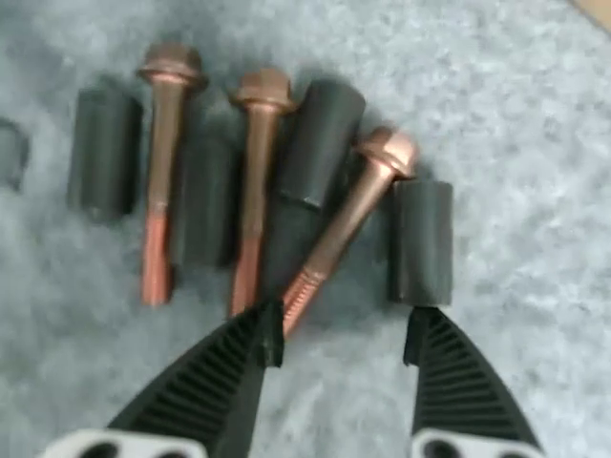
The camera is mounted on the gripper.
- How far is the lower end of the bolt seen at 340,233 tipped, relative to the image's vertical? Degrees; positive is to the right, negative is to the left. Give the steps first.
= Ends: lower 277,330; upper 404,134
Result: -33
